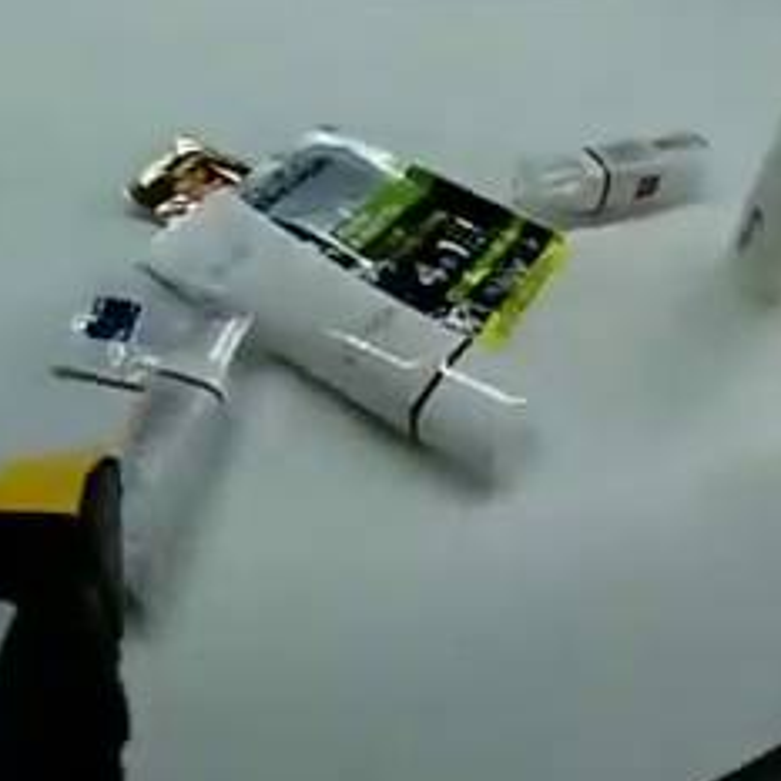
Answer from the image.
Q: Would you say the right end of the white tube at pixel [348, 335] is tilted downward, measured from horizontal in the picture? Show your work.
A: Ends: right [528, 452]; left [178, 205]
Result: Yes
